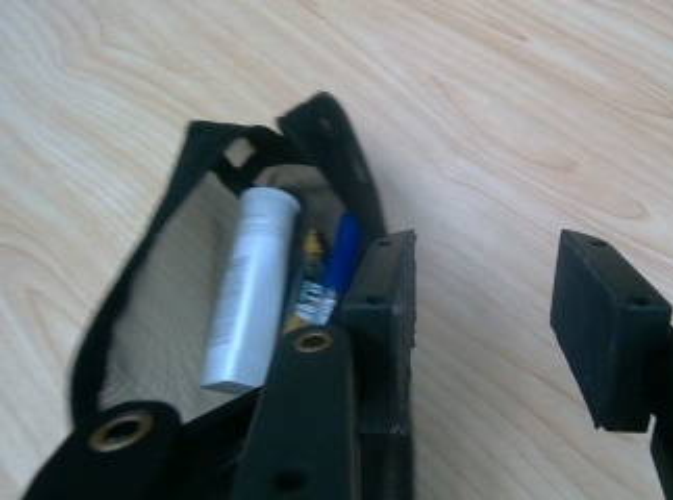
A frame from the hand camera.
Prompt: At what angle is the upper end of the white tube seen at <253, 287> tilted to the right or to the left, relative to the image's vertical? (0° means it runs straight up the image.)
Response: 12 degrees to the right.

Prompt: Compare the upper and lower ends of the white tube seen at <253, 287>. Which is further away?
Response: The upper end.

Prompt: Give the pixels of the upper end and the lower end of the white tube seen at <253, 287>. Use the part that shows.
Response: <275, 188> and <230, 392>

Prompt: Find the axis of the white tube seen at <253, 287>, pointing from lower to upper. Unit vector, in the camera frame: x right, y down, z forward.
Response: x=0.13, y=-0.91, z=0.39

